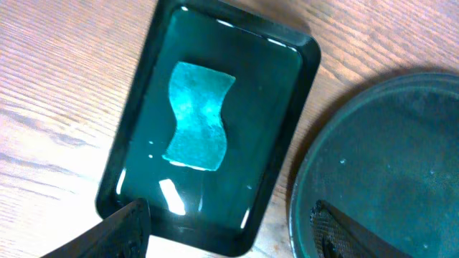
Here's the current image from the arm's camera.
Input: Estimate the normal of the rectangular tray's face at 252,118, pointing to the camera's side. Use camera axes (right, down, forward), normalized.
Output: (0.08, 0.09, -0.99)
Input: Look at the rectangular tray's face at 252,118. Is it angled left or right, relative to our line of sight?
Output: Right.
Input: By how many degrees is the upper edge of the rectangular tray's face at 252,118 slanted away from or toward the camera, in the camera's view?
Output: Toward by 3 degrees.
